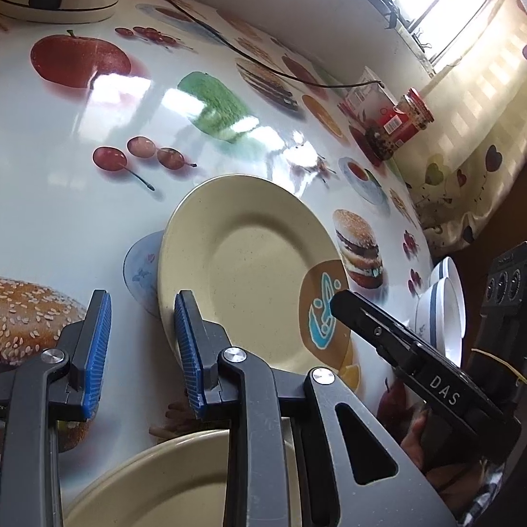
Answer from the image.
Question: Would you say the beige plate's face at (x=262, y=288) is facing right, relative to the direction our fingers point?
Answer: Yep.

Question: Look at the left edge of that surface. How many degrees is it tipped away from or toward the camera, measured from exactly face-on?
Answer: 42° toward.

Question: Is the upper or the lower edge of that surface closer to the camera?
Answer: Lower.

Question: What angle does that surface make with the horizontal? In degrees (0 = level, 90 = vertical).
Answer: 2°.

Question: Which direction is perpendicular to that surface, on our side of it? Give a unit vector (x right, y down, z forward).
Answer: x=0.65, y=-0.29, z=-0.70

